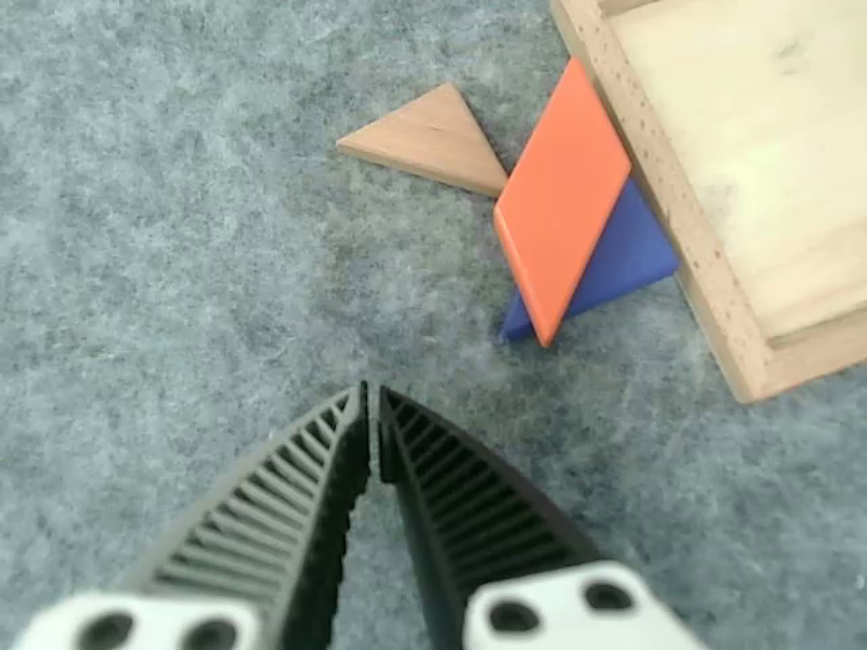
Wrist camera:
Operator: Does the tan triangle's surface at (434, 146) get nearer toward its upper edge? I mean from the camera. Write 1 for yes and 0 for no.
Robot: 0
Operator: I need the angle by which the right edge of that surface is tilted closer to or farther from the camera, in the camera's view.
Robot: 0°
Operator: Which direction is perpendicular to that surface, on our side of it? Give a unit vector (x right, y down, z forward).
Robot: (0.00, -0.09, -1.00)
